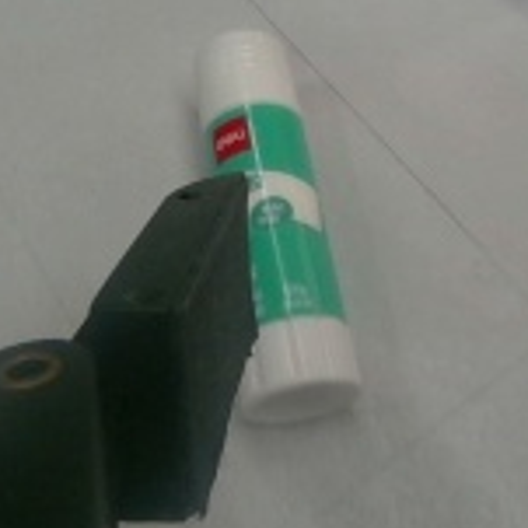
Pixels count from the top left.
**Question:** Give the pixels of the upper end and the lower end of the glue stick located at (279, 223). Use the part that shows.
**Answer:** (240, 31) and (319, 416)

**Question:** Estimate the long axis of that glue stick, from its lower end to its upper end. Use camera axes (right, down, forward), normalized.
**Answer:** [-0.17, -0.87, 0.46]

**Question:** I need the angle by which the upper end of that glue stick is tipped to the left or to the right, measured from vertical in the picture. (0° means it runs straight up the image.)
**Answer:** left by 12 deg

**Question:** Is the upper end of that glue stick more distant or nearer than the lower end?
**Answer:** more distant

